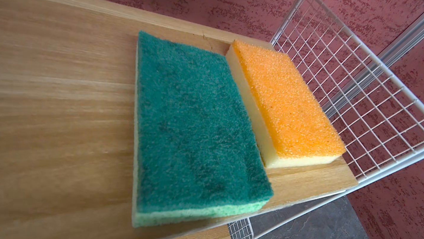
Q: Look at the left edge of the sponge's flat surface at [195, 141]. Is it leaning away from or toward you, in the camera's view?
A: toward
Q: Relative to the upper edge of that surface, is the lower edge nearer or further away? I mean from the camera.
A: nearer
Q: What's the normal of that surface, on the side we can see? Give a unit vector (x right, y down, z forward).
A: x=0.36, y=-0.61, z=-0.71
